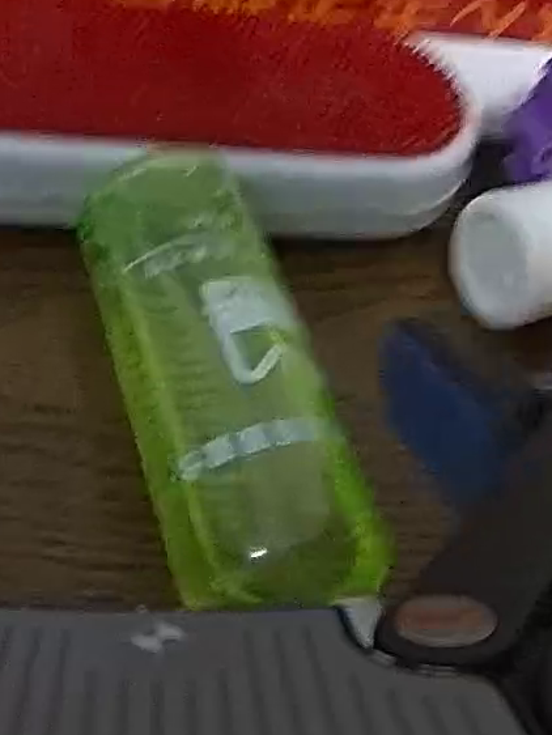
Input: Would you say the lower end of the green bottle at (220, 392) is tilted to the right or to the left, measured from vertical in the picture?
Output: right
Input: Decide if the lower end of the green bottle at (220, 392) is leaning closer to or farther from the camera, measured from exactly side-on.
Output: closer
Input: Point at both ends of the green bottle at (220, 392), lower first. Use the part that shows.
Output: (303, 623) and (138, 158)
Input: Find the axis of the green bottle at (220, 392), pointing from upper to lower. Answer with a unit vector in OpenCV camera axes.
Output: x=0.33, y=0.82, z=-0.47
